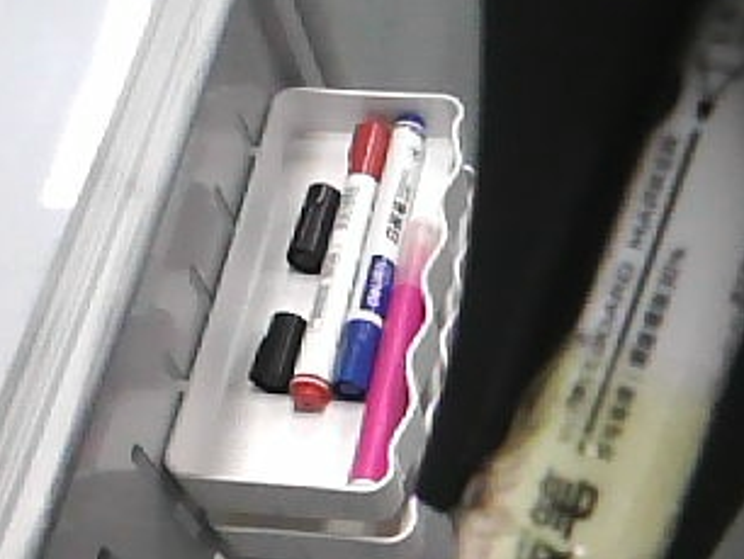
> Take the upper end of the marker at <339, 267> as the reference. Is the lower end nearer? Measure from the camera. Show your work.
Ends: lower <304, 411>; upper <376, 118>
Axis, upper to lower (right, down, forward): x=-0.19, y=0.77, z=-0.61
Result: Yes
